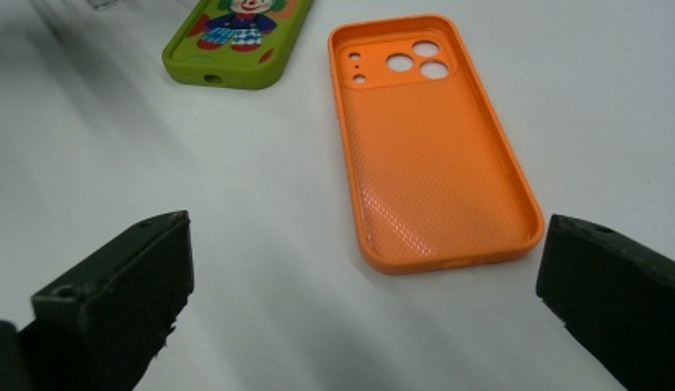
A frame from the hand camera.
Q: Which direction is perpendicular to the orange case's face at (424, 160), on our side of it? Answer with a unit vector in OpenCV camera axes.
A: [-0.08, -0.52, -0.85]
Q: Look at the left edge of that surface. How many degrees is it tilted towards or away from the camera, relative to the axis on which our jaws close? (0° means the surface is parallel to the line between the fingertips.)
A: 6° away
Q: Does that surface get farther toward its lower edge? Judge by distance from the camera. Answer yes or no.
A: No
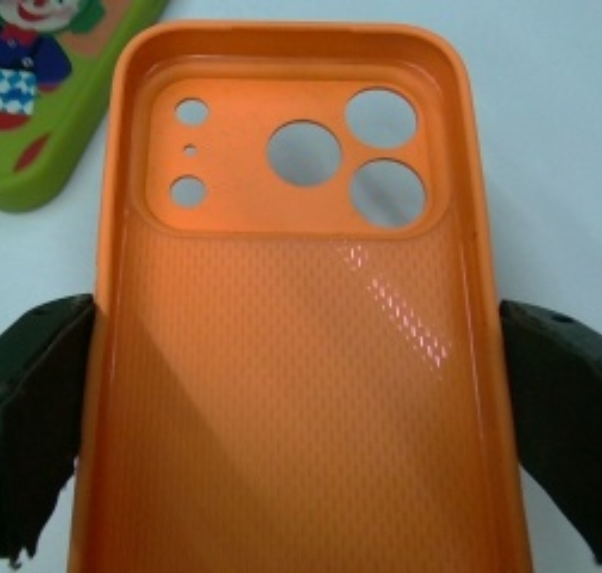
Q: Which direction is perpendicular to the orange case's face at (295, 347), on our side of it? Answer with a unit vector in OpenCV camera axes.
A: [0.09, -0.28, -0.96]
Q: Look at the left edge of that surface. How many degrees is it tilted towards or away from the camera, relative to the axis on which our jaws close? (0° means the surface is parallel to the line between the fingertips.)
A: 1° away
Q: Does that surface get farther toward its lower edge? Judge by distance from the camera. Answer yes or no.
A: No
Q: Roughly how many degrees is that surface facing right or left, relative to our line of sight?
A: 5° right
